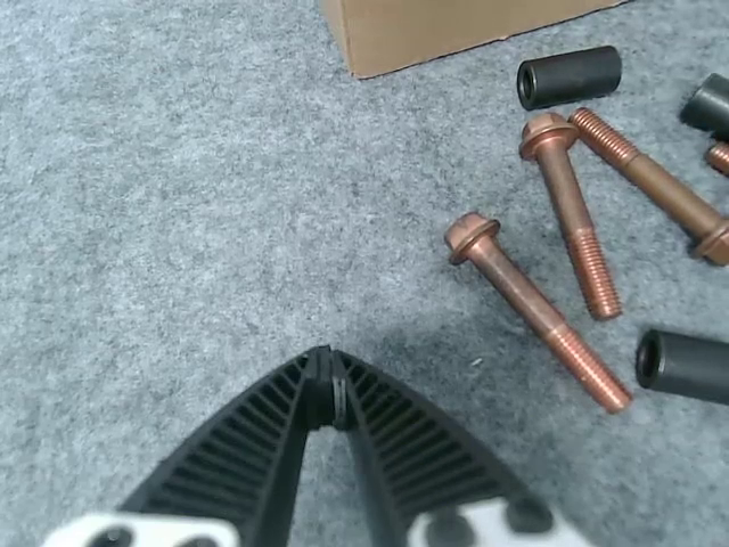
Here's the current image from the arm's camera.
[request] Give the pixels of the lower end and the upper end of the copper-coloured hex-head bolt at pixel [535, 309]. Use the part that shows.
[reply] [625, 408] and [455, 222]
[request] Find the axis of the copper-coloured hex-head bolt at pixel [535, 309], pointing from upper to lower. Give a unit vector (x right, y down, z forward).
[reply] (0.60, 0.74, -0.30)
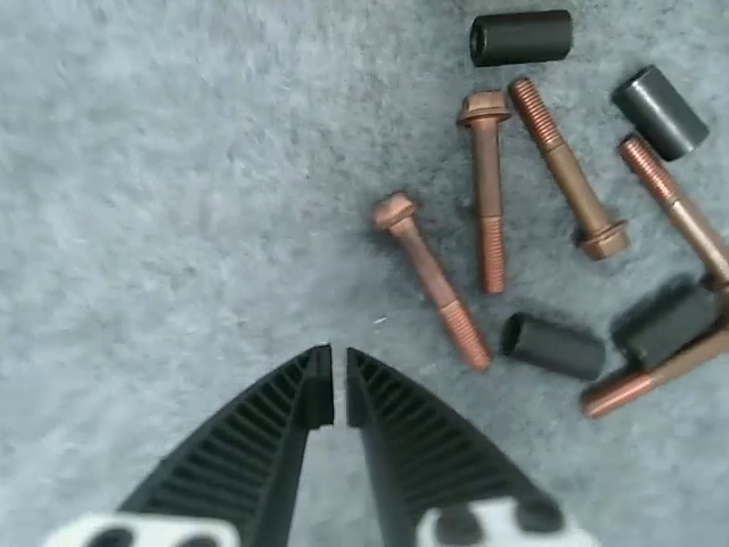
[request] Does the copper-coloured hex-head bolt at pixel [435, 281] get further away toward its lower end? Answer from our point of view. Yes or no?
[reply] Yes.
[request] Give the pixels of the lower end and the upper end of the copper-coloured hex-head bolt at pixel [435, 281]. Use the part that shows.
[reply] [485, 368] and [387, 198]
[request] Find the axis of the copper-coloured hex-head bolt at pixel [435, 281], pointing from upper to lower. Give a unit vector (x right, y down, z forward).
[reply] (0.51, 0.85, 0.13)
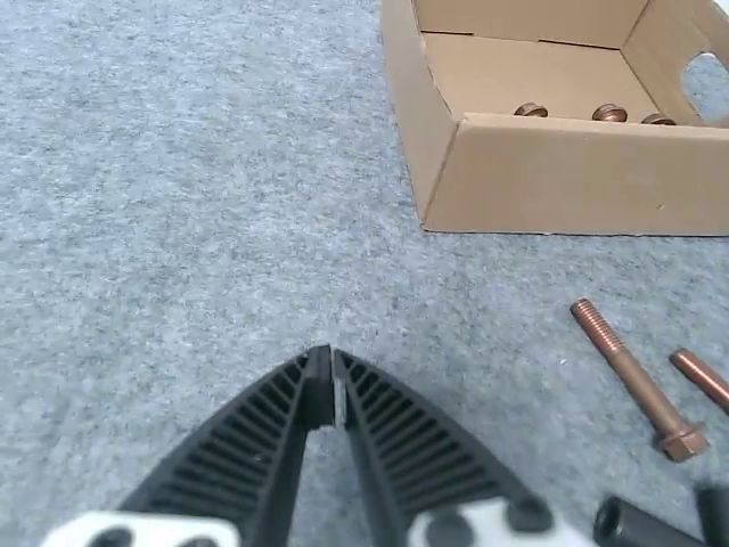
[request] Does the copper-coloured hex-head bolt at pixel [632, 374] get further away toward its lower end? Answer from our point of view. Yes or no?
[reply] No.
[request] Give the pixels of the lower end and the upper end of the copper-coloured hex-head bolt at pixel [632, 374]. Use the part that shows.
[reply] [694, 455] and [576, 302]
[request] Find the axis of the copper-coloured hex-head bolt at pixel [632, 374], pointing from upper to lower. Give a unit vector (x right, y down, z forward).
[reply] (0.35, 0.73, -0.59)
